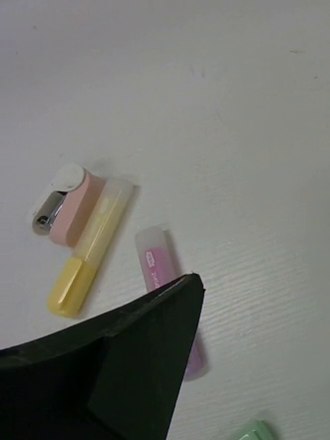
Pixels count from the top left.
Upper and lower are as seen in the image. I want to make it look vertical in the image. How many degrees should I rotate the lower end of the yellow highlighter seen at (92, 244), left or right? Turn it right by 25 degrees.
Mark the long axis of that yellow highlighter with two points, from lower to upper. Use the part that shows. (60, 315) and (122, 179)
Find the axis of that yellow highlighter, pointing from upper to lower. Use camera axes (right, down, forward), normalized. (-0.35, 0.91, -0.22)
